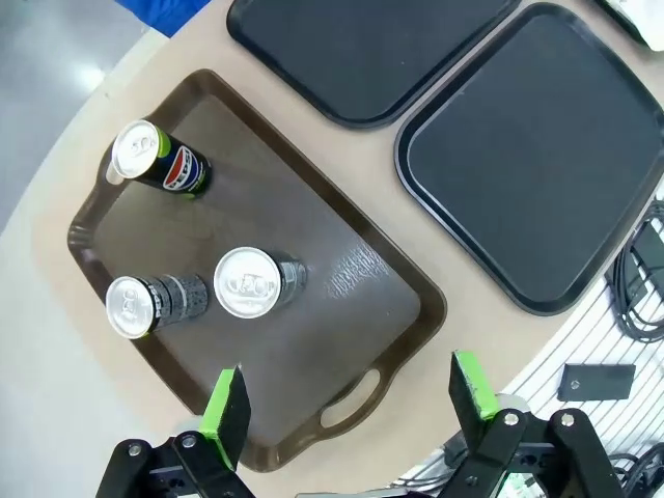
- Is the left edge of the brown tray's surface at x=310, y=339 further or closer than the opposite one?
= further
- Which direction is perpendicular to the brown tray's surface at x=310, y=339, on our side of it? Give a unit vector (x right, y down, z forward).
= [-0.10, -0.02, -0.99]
